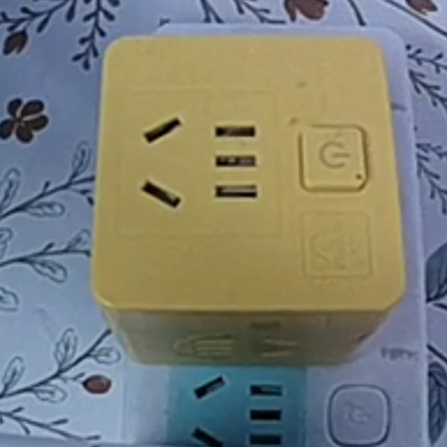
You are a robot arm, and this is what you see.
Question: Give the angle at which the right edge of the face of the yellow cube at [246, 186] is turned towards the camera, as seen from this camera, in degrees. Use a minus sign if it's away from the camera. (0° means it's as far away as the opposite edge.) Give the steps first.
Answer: Normal (right, down, forward): (0.01, -0.33, -0.95)
Result: -2

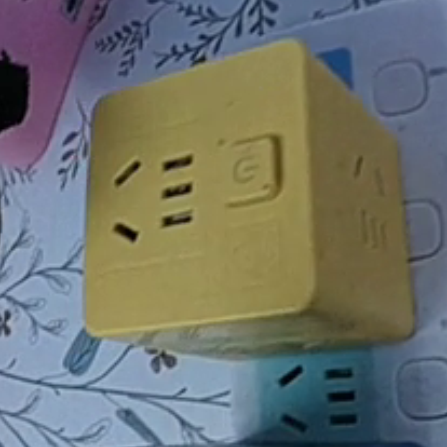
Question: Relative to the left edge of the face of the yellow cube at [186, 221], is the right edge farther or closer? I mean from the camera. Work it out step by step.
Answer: Normal (right, down, forward): (-0.54, -0.23, -0.81)
Result: closer

